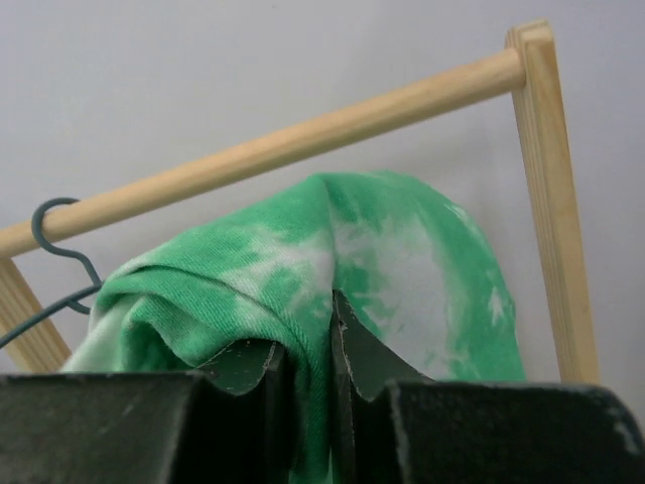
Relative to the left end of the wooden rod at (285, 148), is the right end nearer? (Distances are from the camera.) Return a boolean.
True
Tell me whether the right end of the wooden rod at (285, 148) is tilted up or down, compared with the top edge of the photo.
Up.
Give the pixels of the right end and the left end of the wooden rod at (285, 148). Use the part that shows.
(523, 68) and (44, 231)
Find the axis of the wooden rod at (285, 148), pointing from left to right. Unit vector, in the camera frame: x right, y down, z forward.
x=0.94, y=-0.26, z=-0.23
